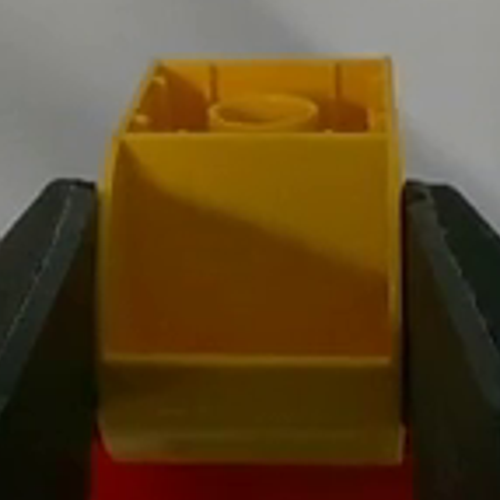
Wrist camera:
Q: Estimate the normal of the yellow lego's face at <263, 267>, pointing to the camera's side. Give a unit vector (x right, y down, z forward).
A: [-0.07, -0.17, -0.98]
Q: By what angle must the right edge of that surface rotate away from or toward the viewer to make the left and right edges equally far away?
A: Turn it 4 degrees away from the viewer.
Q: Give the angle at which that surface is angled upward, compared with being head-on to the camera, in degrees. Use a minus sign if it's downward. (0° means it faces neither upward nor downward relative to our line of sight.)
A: 9
